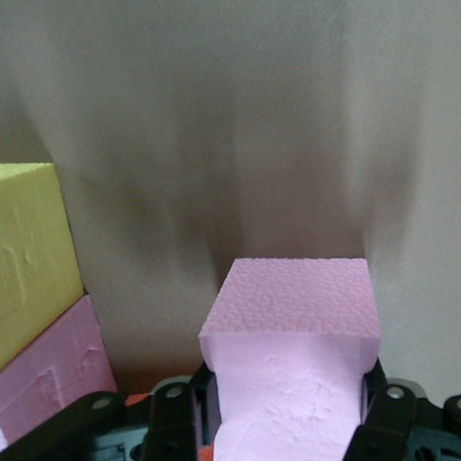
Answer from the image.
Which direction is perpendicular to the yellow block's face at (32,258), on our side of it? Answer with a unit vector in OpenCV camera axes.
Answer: [0.97, -0.03, -0.23]
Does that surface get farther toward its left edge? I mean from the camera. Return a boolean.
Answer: False
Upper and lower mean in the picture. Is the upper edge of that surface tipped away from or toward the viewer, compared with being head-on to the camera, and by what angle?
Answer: 1 degree away from the viewer.
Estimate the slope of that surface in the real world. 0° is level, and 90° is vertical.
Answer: 89 degrees.
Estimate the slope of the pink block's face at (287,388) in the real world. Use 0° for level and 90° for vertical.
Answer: 4 degrees.
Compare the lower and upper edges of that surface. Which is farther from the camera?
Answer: The lower edge.
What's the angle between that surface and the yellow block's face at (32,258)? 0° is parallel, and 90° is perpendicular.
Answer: 89 degrees.
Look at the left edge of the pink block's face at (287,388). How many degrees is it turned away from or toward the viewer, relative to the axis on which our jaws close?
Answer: 1 degree toward the viewer.
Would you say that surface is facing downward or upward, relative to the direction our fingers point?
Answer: Downward.
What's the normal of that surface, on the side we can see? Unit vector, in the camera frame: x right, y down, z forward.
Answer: [-0.18, 0.40, -0.90]
